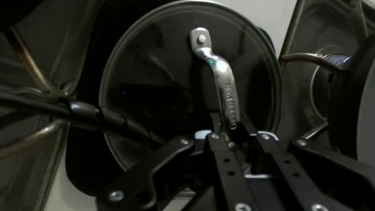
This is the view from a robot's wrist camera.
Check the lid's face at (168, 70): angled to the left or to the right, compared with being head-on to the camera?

right

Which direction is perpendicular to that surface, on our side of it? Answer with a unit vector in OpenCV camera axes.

x=0.32, y=0.11, z=-0.94

